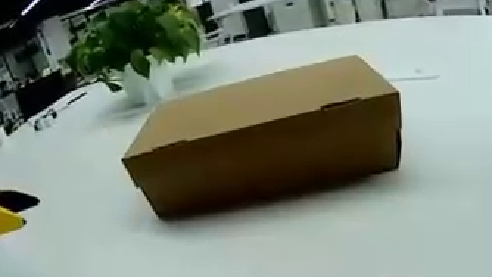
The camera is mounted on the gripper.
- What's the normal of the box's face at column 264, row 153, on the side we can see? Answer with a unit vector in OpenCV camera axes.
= (-0.04, 0.50, -0.87)
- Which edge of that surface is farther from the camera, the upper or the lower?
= Lower
